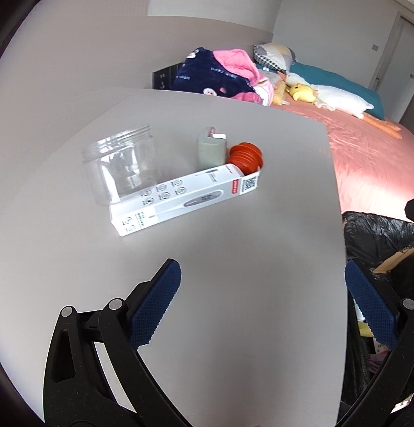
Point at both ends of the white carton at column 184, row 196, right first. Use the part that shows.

column 259, row 171 and column 112, row 224

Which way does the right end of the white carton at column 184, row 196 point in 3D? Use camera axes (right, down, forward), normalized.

[0.90, -0.35, 0.25]

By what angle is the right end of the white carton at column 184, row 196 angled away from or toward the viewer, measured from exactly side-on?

12 degrees away from the viewer

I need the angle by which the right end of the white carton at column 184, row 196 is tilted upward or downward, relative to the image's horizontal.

19 degrees upward

